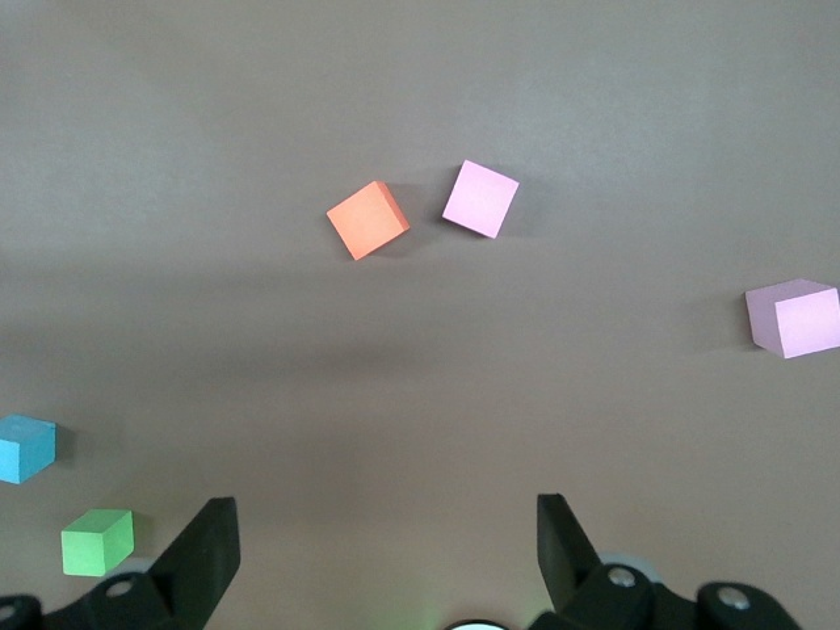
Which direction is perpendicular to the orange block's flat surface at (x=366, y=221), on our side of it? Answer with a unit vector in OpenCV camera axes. x=-0.11, y=0.24, z=-0.97
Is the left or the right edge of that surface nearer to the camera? right
